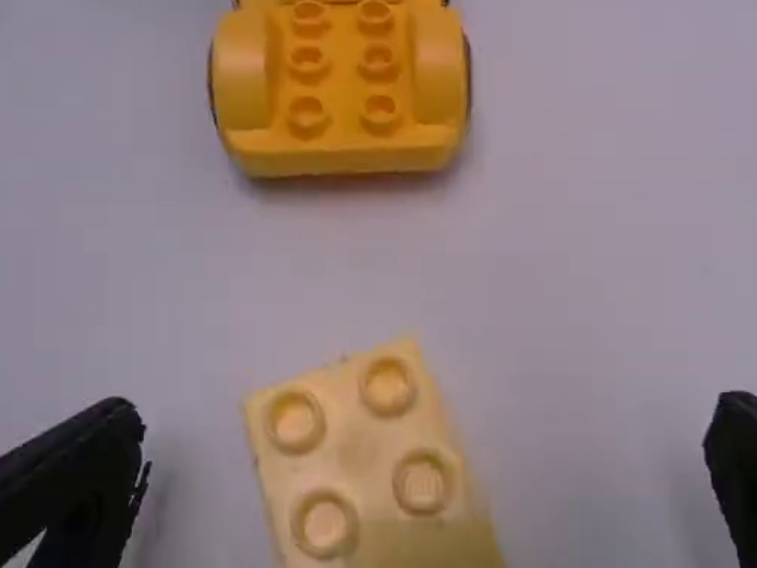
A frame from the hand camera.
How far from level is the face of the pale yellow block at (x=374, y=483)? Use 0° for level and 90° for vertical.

2 degrees

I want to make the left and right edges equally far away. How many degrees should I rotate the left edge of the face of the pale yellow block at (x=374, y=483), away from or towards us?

0 degrees

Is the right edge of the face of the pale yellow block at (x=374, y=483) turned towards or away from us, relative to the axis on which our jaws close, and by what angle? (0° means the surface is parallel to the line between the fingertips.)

5 degrees away from us

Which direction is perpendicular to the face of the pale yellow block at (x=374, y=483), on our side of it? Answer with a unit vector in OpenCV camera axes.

x=0.00, y=-0.40, z=-0.92

